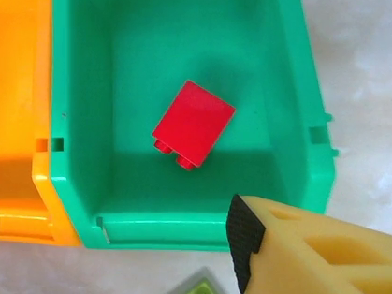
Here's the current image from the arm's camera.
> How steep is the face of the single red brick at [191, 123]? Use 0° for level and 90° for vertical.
1 deg
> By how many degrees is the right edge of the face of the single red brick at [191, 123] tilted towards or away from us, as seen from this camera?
towards us by 5 deg
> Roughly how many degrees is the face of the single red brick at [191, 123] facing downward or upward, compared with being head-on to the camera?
upward by 5 deg
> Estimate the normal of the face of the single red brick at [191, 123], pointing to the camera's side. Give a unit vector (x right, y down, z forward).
x=-0.07, y=-0.03, z=-1.00
